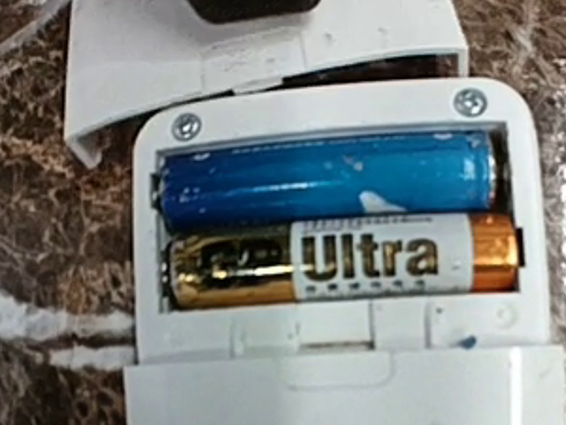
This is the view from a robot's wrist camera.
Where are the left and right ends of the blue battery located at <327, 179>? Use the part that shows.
<158, 197> and <497, 173>

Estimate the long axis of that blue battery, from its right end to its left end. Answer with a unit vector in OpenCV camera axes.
(-0.98, 0.07, 0.20)

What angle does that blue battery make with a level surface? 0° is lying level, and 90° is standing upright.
3 degrees.

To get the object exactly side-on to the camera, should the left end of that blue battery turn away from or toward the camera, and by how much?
Turn it 8 degrees toward the camera.

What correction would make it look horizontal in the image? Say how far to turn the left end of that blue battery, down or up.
Turn it 4 degrees up.

